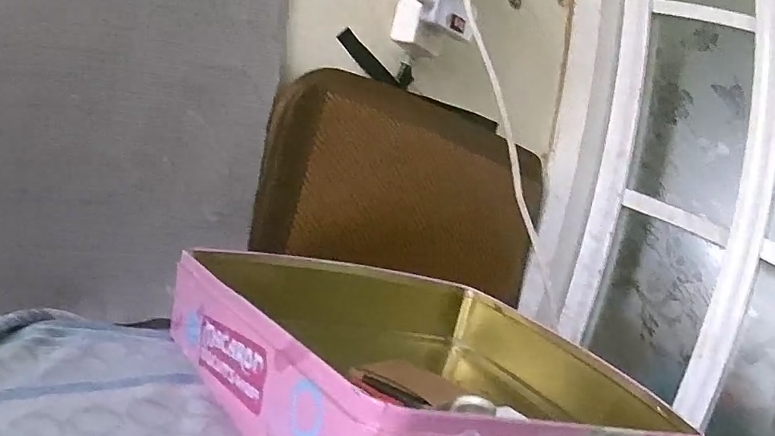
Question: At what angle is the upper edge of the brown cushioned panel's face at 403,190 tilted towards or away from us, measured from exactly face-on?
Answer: 11 degrees towards us

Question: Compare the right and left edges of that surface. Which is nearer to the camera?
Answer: The left edge

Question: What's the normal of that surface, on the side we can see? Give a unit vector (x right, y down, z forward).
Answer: [0.57, 0.19, -0.80]

